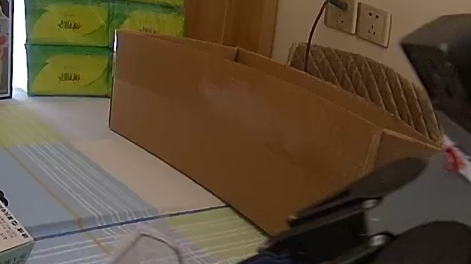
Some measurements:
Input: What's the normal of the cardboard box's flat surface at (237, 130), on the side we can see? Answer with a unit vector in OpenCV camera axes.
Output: (-0.67, 0.03, -0.74)
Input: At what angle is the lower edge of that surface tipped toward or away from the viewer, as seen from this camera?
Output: 2 degrees away.
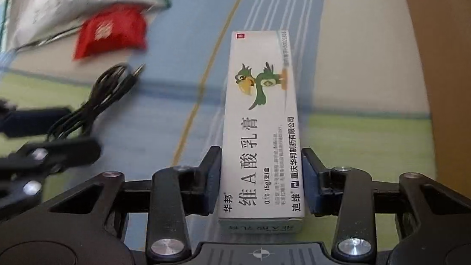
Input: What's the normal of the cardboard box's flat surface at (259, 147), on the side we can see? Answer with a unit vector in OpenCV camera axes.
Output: (-0.11, -0.52, -0.85)
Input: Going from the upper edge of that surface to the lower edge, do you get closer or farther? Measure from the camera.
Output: Closer.
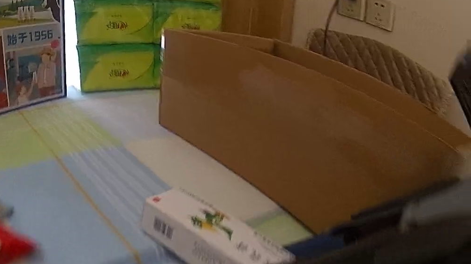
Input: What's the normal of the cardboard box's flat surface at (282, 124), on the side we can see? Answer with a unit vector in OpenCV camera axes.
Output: (-0.70, 0.14, -0.70)
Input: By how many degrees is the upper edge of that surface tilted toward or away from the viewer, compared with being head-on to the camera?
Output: 8 degrees toward.
